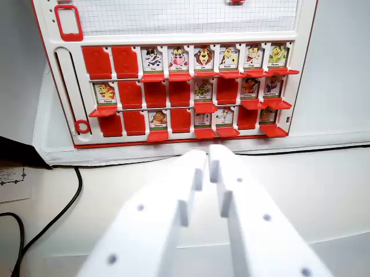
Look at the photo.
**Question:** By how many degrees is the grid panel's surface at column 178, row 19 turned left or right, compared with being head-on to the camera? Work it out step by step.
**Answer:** Normal (right, down, forward): [0.06, 0.46, -0.88]
Result: Right by 2°

